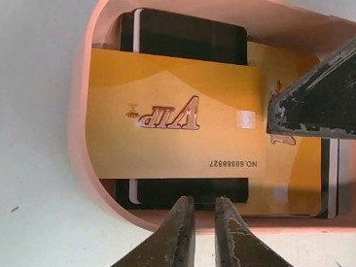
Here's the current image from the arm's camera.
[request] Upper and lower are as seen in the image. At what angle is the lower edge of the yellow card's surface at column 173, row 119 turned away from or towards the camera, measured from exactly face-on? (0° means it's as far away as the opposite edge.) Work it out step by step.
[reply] Normal (right, down, forward): (0.39, -0.09, -0.92)
Result: 7° towards
